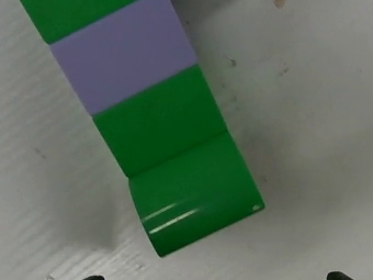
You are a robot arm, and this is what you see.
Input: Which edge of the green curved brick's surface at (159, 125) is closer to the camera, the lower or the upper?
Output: Upper
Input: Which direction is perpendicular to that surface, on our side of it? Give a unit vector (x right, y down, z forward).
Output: x=0.06, y=0.26, z=-0.96
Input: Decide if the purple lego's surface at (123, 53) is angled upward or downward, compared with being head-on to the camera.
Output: Down
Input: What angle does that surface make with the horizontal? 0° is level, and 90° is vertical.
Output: 5°
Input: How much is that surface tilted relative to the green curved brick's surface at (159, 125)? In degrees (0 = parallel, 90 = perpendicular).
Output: 4°
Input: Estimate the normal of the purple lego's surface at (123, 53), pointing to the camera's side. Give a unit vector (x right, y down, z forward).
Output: x=0.09, y=0.32, z=-0.94
